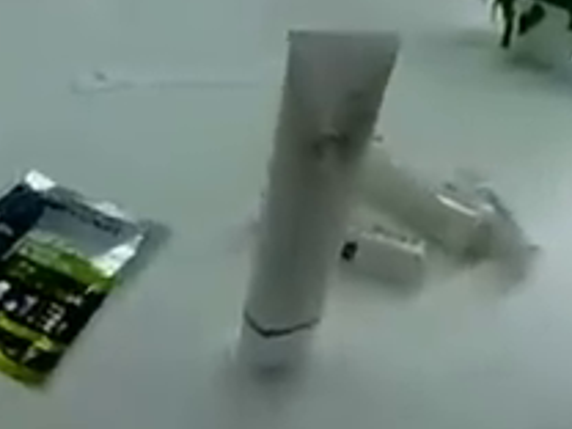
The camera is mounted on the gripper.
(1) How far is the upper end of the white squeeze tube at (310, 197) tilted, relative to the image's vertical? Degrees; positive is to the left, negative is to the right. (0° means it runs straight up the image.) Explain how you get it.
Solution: Ends: upper (355, 23); lower (265, 371)
Result: -15
